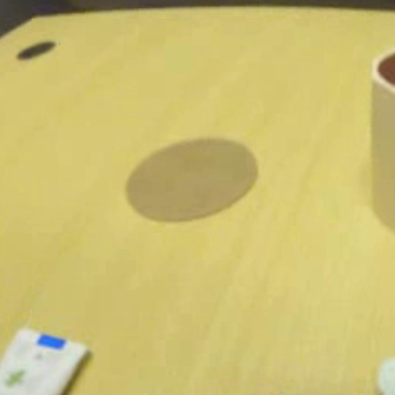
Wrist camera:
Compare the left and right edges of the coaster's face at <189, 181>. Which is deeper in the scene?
left

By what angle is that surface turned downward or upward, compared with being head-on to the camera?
up by 51 degrees

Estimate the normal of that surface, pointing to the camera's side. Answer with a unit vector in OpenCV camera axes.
(-0.22, -0.74, -0.64)

